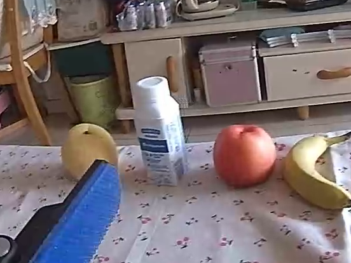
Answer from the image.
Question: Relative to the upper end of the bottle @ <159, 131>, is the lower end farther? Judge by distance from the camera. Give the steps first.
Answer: Ends: lower <169, 186>; upper <152, 76>
Axis, upper to lower (right, down, forward): [0.12, 0.92, 0.37]
Result: yes

